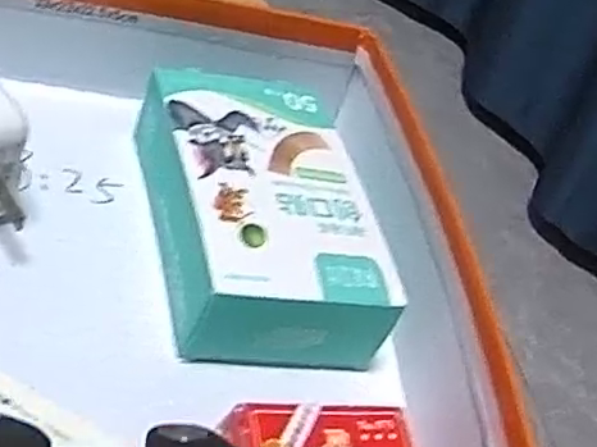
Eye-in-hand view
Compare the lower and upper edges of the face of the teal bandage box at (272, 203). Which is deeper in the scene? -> upper
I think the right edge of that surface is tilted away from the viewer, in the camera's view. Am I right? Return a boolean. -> true
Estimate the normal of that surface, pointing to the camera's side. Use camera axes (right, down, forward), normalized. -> x=0.39, y=-0.69, z=-0.61
